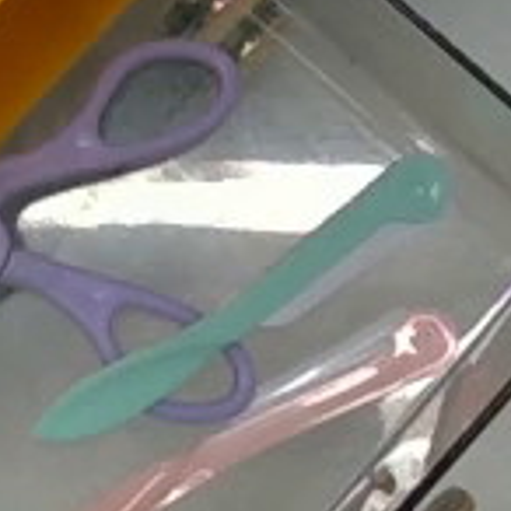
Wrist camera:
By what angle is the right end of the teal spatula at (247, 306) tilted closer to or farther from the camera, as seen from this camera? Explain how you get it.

Ends: right (444, 163); left (47, 450)
Axis, left to right (right, down, forward): [0.80, -0.58, 0.15]
Result: 7° farther from the camera.

